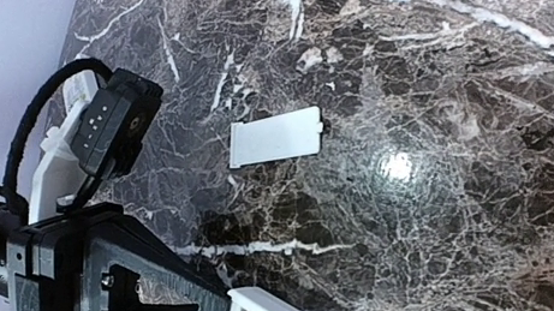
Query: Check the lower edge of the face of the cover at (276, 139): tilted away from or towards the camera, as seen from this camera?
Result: Towards.
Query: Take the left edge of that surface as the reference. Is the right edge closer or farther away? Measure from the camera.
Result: Closer.
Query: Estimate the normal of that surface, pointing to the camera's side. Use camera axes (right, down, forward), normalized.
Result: x=-0.67, y=-0.16, z=-0.73
